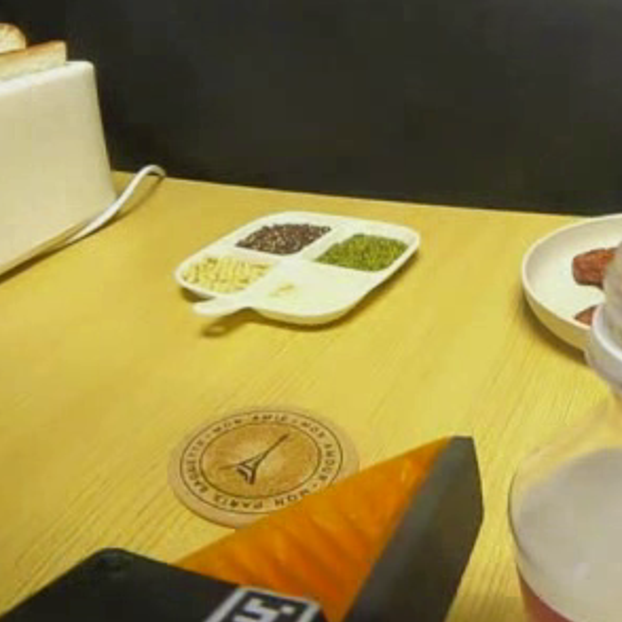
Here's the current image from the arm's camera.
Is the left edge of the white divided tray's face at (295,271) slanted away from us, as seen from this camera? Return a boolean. True
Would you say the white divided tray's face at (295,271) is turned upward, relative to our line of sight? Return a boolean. True
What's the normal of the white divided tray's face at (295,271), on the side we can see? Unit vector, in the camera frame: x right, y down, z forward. (-0.15, -0.86, -0.49)
